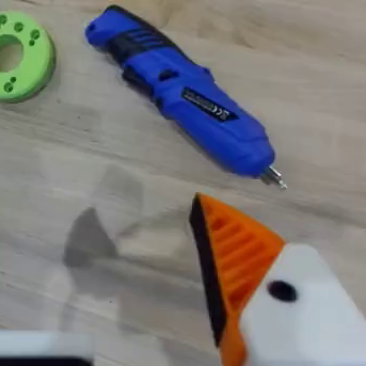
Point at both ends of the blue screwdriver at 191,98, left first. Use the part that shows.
99,11 and 284,188
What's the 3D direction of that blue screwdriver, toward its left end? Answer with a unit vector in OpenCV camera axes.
(-0.69, -0.73, 0.04)
